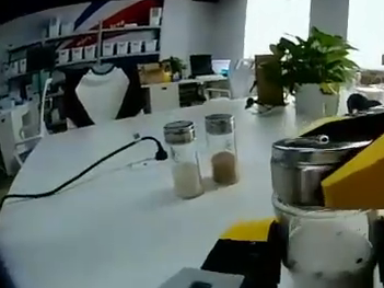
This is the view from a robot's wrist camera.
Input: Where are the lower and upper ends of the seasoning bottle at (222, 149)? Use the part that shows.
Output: (226, 184) and (219, 114)
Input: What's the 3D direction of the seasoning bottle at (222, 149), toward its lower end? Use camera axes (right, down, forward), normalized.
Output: (0.12, 0.94, 0.32)
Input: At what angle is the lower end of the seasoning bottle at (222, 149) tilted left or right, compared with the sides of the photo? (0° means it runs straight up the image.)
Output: Right by 6 degrees
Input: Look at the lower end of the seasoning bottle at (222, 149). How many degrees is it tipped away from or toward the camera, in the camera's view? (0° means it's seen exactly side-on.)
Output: Away from the camera by 21 degrees
